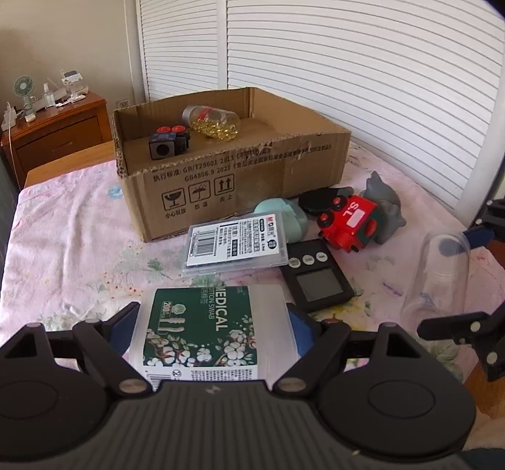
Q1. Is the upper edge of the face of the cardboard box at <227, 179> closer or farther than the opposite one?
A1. closer

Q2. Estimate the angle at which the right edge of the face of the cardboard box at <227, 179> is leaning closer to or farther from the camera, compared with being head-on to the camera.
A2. farther from the camera by 29°

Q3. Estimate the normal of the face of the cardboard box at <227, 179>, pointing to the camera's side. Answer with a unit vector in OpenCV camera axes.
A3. (0.48, 0.63, -0.62)

